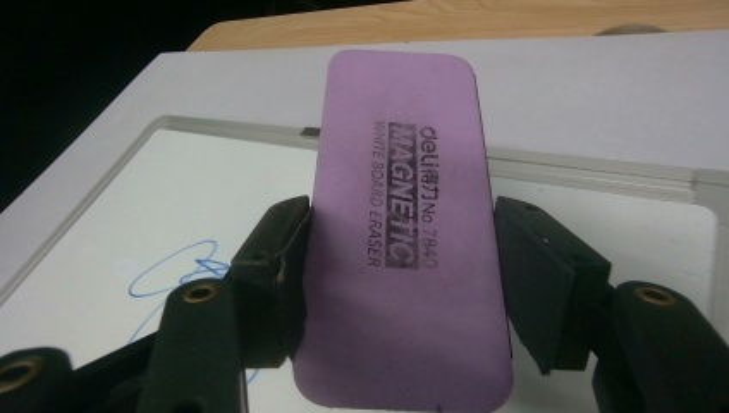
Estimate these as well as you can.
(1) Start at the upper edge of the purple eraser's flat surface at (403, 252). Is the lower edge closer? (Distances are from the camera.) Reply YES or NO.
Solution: YES
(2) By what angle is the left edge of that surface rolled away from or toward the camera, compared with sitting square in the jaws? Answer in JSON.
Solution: {"direction": "away", "degrees": 1}
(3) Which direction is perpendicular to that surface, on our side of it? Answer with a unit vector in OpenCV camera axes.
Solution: [0.00, -0.39, -0.92]
